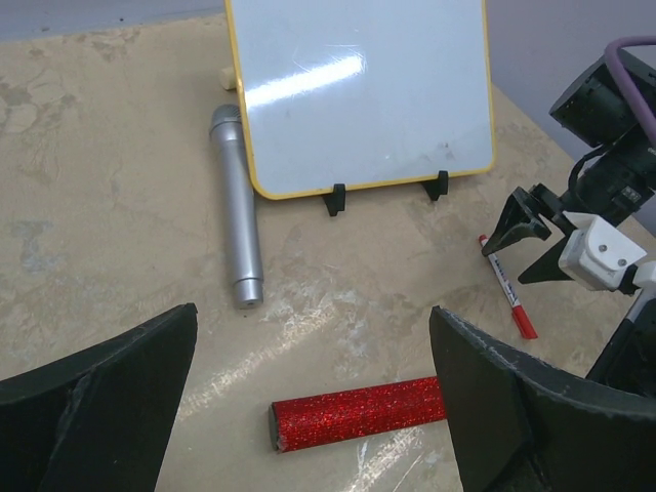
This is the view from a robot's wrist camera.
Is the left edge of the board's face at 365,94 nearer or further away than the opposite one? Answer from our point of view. Nearer
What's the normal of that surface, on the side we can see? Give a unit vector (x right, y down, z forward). (0.42, 0.07, -0.91)
